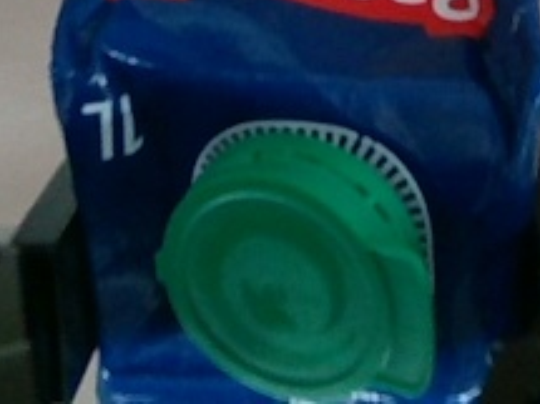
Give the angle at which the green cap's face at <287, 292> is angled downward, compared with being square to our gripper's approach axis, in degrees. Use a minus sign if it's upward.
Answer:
7
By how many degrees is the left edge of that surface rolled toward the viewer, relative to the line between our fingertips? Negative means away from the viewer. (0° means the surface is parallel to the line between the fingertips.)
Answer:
-10
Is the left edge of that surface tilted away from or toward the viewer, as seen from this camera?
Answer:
Away from the viewer.
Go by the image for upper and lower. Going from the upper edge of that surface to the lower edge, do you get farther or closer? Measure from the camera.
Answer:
Farther.
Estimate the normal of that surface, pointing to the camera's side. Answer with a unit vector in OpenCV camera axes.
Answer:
(-0.26, 0.57, -0.78)
